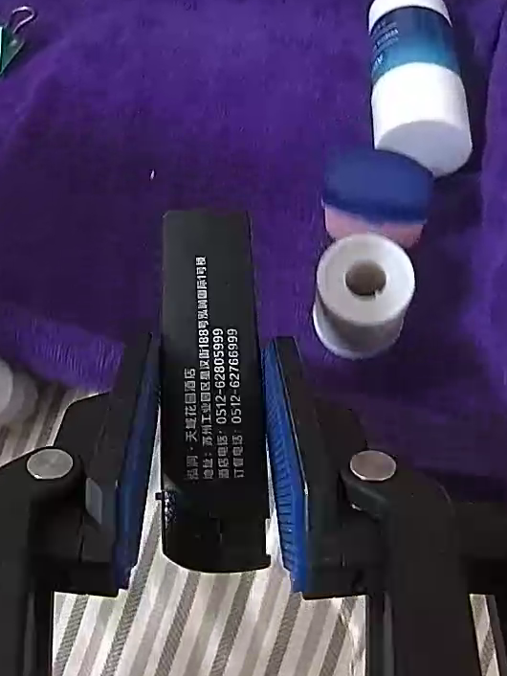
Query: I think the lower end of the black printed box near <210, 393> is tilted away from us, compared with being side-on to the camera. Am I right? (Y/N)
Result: N
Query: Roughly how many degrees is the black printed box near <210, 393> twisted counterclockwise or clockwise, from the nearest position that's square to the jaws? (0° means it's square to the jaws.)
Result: CCW by 1°
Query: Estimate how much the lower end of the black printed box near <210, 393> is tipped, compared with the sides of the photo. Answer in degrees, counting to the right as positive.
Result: 1
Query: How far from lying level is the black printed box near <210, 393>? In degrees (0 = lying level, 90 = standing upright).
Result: 4°
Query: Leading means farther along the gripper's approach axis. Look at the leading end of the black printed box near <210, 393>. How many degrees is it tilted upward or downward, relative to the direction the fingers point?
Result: up by 46°
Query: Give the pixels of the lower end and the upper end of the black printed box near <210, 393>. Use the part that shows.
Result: <213, 573> and <207, 210>
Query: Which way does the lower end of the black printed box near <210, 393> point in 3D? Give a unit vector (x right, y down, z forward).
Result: [0.04, 0.96, -0.27]
